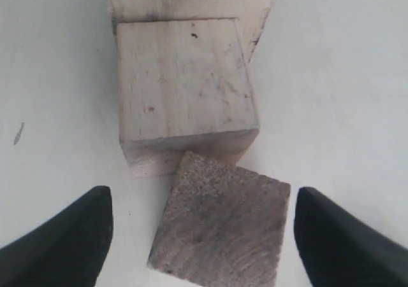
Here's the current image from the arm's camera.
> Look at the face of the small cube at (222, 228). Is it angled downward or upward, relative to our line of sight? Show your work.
Normal (right, down, forward): [0.02, -0.38, -0.92]
Result: upward
